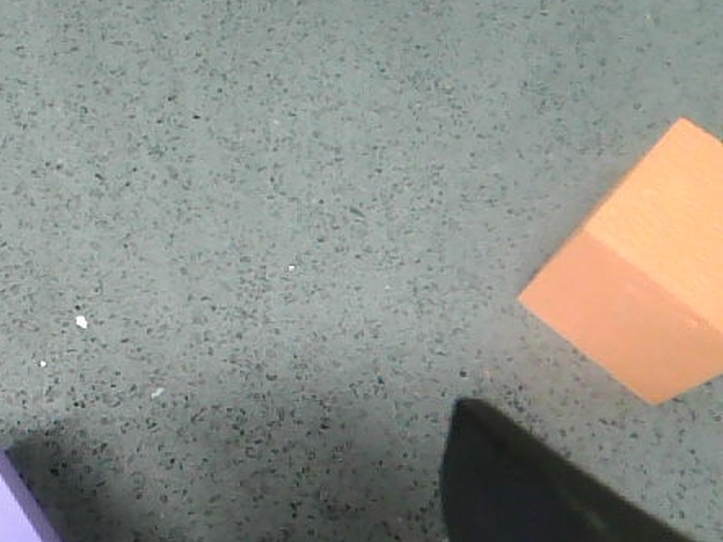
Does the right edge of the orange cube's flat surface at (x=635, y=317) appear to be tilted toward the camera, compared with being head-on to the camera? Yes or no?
yes

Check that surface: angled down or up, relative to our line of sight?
down

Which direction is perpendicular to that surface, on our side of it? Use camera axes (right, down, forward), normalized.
(-0.63, 0.66, -0.41)

